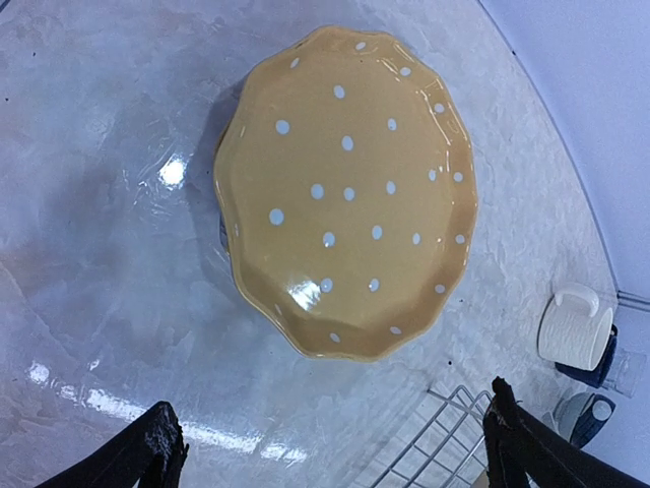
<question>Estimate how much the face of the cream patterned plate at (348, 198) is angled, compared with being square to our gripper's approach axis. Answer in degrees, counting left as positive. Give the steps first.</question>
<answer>Normal (right, down, forward): (0.57, 0.11, -0.81)
Fingers: (0.00, -0.44, 0.90)
Result: -36</answer>
